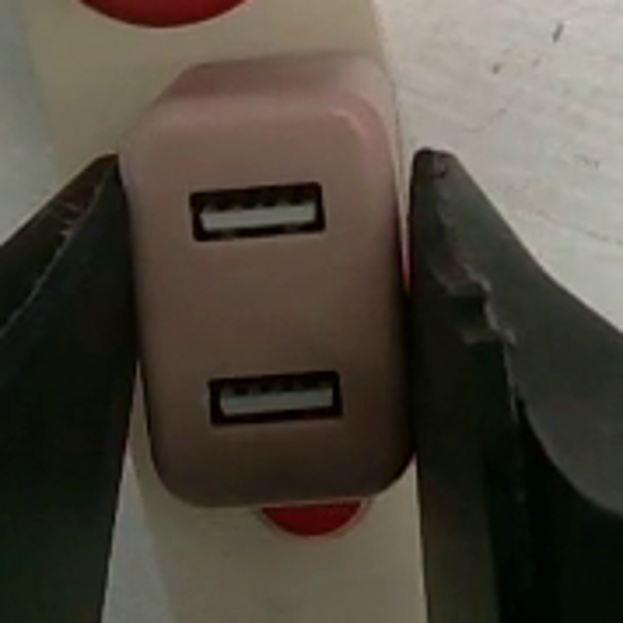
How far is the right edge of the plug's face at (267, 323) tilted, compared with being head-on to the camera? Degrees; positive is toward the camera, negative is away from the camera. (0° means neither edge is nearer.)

4

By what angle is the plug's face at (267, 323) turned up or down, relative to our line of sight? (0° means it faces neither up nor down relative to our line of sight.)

17 degrees down.

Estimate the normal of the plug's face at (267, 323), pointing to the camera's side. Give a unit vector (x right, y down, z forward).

x=-0.03, y=0.29, z=-0.96

